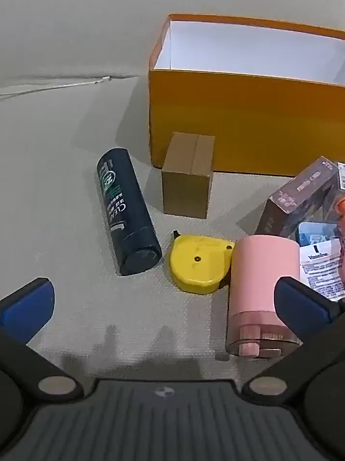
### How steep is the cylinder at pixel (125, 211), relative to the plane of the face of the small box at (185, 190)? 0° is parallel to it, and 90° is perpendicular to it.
63°

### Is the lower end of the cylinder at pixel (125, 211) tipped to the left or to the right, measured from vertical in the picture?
to the right

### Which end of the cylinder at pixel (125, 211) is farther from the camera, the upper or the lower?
the upper end

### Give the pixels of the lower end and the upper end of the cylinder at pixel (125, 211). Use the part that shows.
(142, 272) and (110, 149)

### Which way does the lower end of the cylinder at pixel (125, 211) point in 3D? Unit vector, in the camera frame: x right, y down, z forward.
x=0.28, y=0.78, z=-0.56

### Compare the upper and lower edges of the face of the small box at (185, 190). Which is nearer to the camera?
the upper edge

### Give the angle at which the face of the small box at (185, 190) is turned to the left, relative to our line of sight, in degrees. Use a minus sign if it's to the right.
12

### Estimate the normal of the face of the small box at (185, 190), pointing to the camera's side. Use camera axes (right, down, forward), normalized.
x=-0.18, y=0.75, z=-0.64

